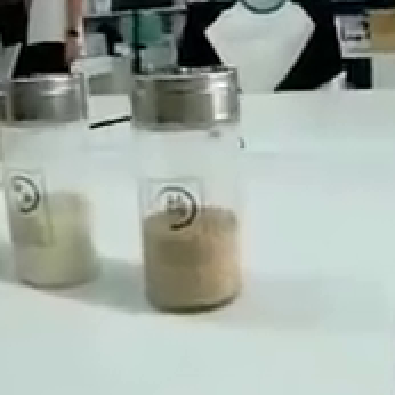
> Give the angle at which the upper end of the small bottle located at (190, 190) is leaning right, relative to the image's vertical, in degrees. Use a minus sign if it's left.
-3
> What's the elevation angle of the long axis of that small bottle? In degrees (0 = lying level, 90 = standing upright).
89°
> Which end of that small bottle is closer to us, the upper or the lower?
the upper end
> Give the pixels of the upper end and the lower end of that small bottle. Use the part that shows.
(184, 71) and (196, 309)
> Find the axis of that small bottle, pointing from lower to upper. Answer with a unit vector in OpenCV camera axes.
[-0.05, -0.94, -0.33]
